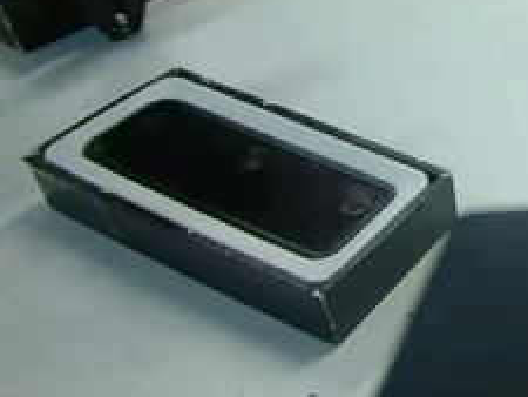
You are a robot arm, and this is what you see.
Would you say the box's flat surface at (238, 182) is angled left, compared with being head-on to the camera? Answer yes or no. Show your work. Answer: Normal (right, down, forward): [-0.23, -0.69, -0.68]
Result: yes
